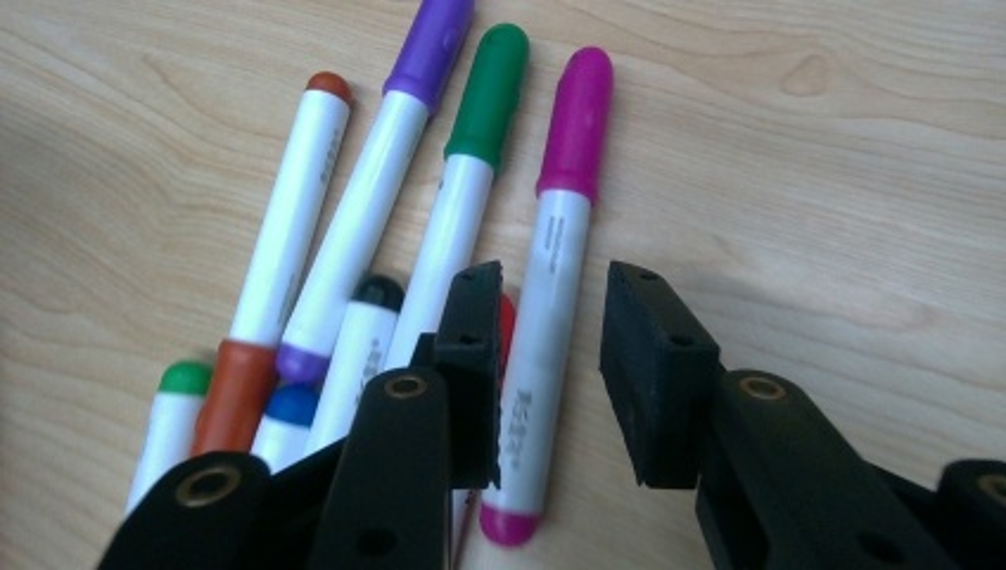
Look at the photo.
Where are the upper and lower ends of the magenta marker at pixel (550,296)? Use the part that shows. (590,48) and (509,547)
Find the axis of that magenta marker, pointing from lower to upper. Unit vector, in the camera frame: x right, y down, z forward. [0.18, -0.96, 0.21]
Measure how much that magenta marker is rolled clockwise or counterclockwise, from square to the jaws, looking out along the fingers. 12° clockwise
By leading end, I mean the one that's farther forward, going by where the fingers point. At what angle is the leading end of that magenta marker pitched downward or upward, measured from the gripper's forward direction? 60° upward
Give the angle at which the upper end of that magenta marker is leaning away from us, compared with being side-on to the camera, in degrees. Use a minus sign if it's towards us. 14
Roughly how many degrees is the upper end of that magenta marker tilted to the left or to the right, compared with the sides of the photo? 9° to the right
